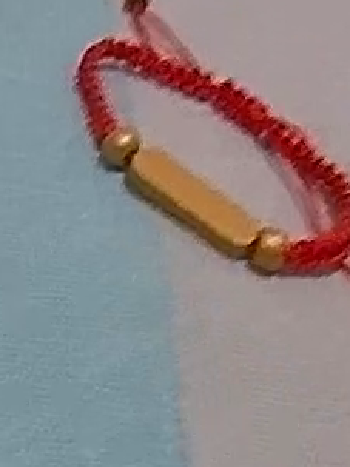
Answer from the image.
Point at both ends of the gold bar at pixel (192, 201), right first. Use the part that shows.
(251, 245) and (132, 159)
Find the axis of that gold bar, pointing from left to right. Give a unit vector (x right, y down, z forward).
(0.80, 0.58, -0.16)
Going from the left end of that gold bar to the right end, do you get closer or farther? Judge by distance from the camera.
closer
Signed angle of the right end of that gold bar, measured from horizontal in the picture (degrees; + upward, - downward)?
-36
